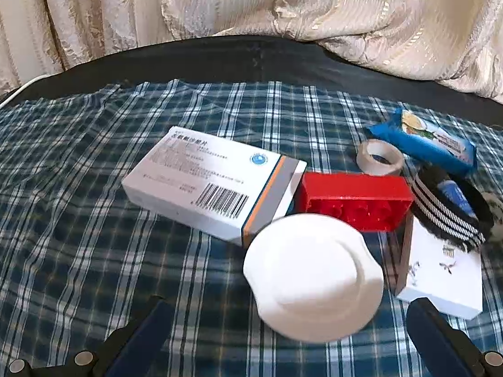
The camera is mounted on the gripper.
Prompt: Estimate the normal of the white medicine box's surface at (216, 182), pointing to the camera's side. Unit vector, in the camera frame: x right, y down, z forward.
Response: (0.01, -0.67, -0.74)

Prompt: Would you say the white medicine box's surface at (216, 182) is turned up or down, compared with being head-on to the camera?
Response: Up.

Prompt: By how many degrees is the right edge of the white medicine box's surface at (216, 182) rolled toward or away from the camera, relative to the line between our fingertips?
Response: Away from the camera by 5°.

